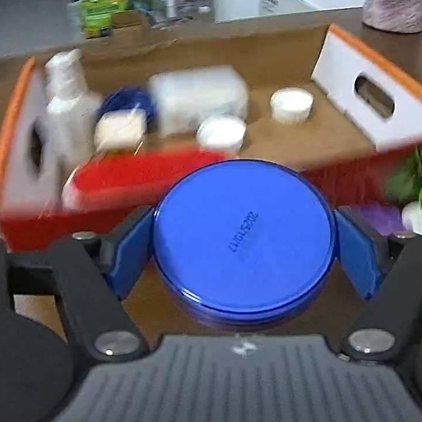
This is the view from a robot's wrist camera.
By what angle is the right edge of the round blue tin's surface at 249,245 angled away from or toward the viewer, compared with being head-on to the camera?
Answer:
1° toward the viewer
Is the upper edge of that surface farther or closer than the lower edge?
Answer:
Farther
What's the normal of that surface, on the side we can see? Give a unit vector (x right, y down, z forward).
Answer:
x=-0.08, y=-0.53, z=-0.84
